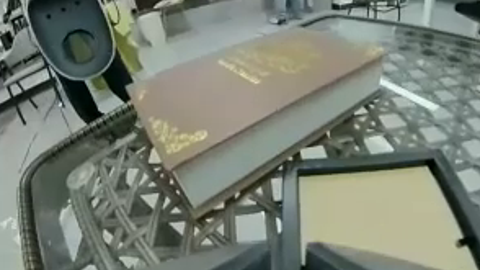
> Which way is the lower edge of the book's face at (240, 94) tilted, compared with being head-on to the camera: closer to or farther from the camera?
Closer
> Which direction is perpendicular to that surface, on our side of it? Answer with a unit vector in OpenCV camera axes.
x=-0.21, y=-0.77, z=-0.61
